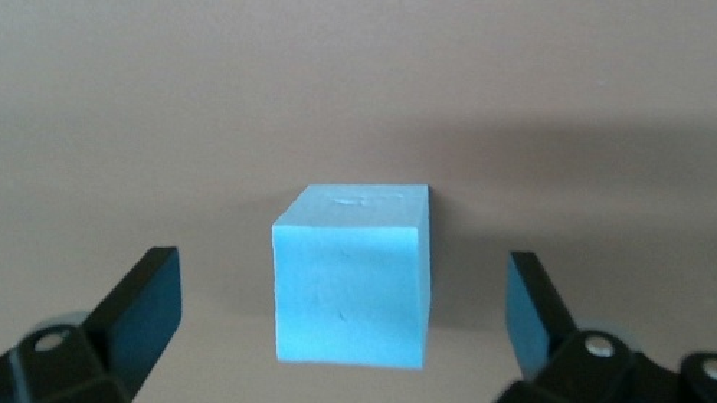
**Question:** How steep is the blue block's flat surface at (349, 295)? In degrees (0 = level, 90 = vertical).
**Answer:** 6°

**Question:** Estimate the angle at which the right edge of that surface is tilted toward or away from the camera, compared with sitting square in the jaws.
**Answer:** toward by 8°

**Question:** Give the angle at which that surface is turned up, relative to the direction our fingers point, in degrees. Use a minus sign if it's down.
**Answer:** 10

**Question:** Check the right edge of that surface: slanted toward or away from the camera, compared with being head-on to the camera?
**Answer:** toward

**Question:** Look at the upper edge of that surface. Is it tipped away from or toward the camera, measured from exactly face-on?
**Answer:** toward

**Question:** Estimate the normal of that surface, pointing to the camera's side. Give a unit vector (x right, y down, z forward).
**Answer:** [-0.19, 0.20, -0.96]

